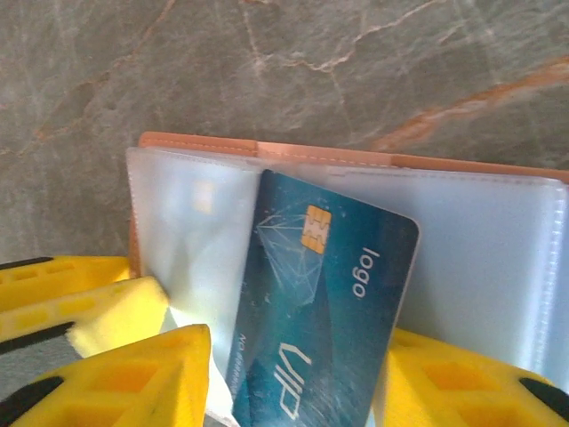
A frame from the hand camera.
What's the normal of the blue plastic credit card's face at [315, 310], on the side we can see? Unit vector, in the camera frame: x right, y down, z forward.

x=-0.70, y=0.02, z=-0.71

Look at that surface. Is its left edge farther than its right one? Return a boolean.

True

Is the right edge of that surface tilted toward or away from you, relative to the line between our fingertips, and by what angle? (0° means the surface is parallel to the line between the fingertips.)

44° toward.

